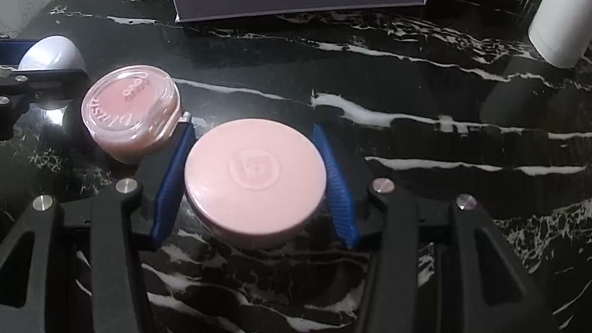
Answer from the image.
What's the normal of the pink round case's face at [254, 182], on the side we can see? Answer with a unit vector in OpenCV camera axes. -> (0.12, -0.48, -0.87)
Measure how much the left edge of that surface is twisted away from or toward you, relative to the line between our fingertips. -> 0 degrees
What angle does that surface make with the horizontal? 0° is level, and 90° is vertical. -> 8 degrees
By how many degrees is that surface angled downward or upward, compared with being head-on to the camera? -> 26 degrees upward
